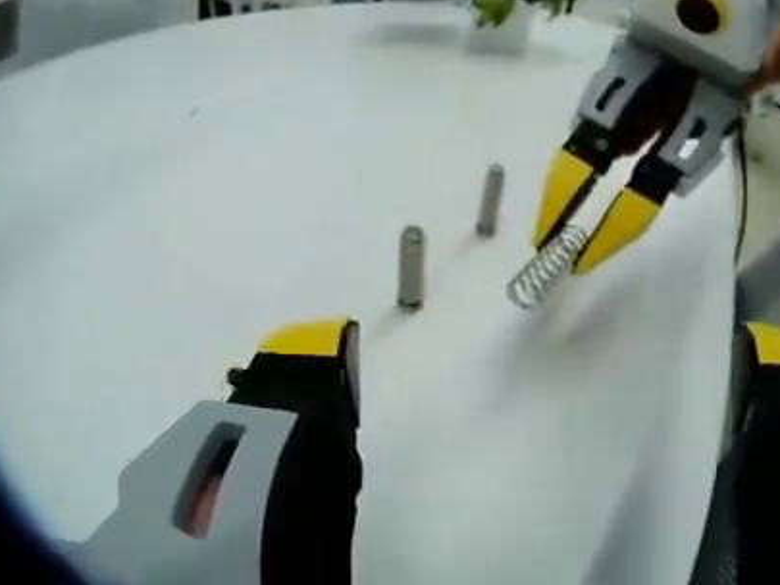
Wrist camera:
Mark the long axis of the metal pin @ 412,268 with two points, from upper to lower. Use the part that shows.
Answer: 414,226 and 410,311
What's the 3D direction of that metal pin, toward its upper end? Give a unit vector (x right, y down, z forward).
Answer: x=0.01, y=-0.69, z=-0.72
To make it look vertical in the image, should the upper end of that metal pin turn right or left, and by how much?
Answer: Turn it left by 3 degrees.
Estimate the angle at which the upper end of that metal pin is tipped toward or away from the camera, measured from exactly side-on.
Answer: Toward by 43 degrees.
